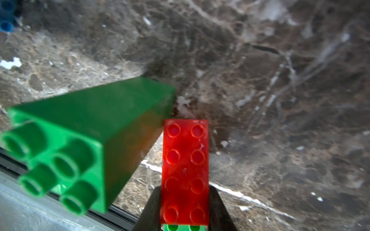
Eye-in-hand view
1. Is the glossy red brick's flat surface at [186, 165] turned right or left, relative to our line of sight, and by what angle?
1° left
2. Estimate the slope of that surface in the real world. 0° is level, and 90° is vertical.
34°
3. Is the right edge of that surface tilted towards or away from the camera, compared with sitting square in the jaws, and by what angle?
2° towards
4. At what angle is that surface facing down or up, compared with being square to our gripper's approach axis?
36° up
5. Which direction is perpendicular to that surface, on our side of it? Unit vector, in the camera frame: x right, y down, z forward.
(-0.03, -0.19, -0.98)
